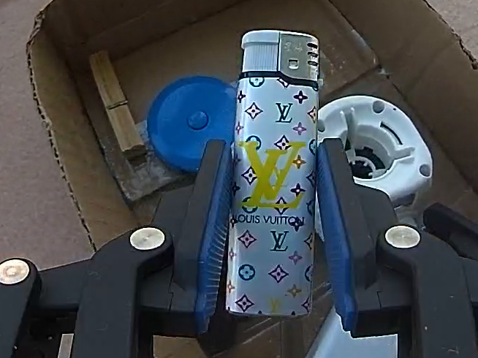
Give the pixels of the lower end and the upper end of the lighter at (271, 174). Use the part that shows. (268, 316) and (275, 30)
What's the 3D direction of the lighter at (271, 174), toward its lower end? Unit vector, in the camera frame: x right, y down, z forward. x=-0.04, y=1.00, z=0.00
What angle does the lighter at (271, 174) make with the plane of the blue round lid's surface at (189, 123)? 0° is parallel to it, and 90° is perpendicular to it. 14 degrees
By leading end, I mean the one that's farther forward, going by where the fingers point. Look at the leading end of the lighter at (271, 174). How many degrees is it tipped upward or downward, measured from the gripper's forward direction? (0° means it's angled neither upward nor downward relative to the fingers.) 56 degrees up
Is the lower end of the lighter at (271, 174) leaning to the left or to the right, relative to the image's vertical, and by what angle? 1 degree left
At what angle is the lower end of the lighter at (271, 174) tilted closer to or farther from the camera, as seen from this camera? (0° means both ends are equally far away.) 1 degree closer
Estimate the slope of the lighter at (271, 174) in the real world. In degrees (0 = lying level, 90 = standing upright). 15 degrees
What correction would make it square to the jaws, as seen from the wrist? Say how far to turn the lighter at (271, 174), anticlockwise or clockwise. Turn it 2 degrees anticlockwise
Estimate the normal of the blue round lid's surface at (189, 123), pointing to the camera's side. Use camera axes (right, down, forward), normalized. x=-0.08, y=-0.26, z=-0.96
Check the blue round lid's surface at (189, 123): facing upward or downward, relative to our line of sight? Up
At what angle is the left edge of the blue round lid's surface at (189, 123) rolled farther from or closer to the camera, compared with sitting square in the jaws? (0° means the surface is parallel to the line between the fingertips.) 1 degree farther
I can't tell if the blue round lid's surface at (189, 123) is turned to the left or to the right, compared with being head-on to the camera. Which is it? Left
